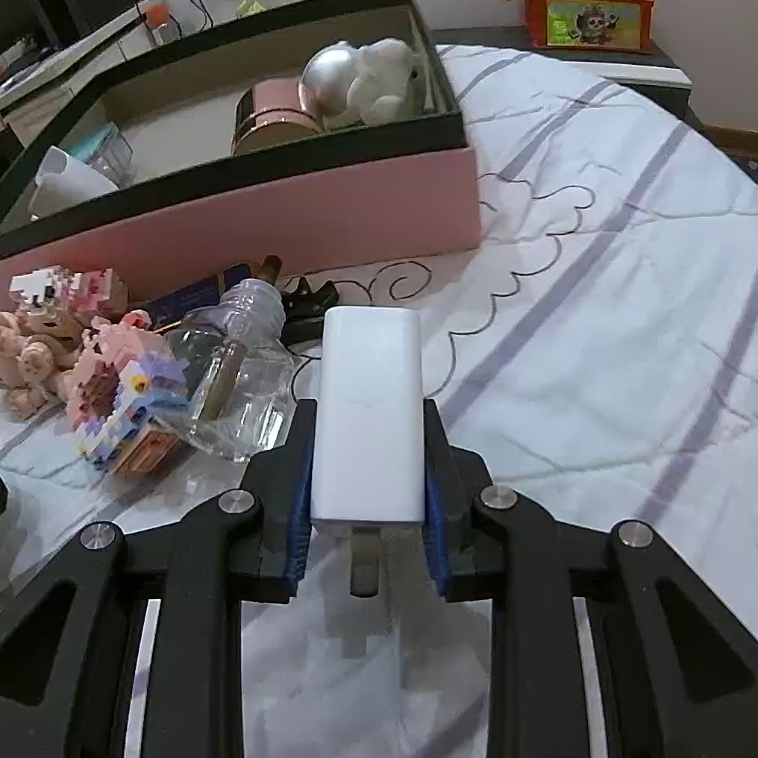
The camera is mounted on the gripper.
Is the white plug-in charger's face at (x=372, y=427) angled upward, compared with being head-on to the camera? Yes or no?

Yes.

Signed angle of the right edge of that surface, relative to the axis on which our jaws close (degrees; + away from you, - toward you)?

0

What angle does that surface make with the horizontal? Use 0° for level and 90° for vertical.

13 degrees.

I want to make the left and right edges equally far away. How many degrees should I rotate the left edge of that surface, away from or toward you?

Turn it away from me by 1 degree.

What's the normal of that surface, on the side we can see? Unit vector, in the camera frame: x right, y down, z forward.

x=0.03, y=-0.41, z=-0.91

